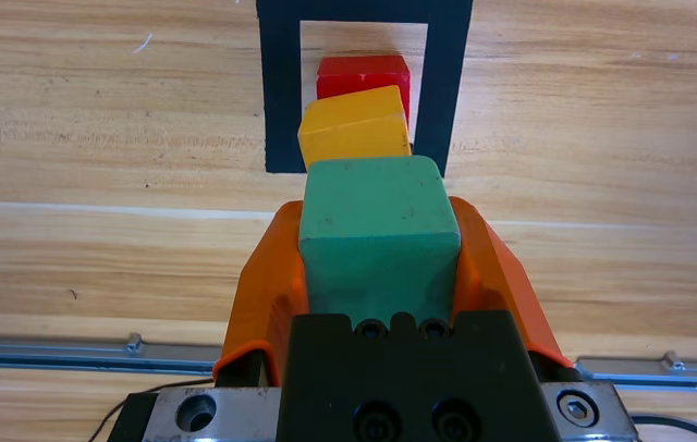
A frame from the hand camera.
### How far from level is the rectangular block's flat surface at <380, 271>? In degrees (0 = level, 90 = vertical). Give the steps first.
Normal (right, down, forward): [-0.01, 0.56, -0.83]
Up: [-0.01, 0.53, -0.85]
Result: 2°.

